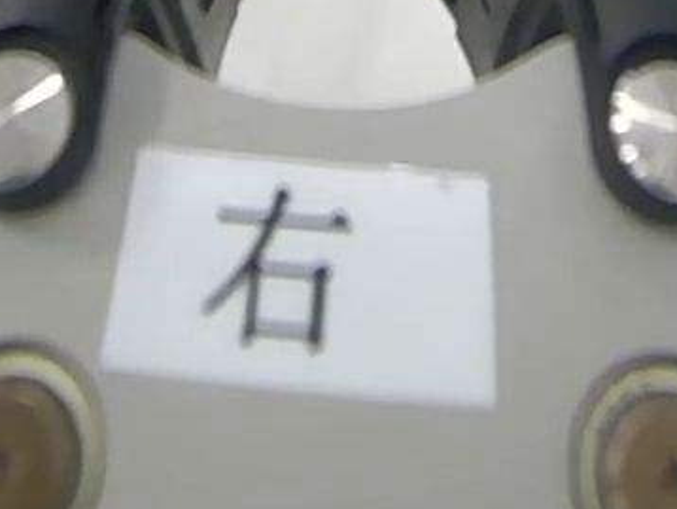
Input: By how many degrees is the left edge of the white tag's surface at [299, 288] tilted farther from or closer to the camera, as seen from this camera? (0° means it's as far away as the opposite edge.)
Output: 0 degrees.
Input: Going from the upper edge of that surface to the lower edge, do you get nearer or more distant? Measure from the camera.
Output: Nearer.
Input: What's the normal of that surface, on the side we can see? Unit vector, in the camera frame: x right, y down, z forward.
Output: (0.04, -0.29, -0.96)
